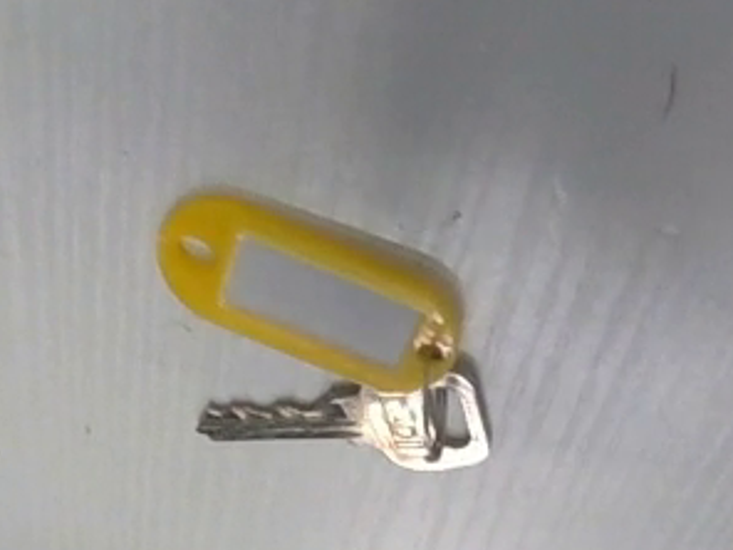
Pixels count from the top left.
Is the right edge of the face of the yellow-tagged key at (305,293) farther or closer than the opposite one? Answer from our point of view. closer
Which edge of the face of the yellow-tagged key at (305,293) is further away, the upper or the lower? lower
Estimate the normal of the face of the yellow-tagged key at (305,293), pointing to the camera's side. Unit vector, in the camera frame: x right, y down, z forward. [-0.20, 0.54, -0.82]
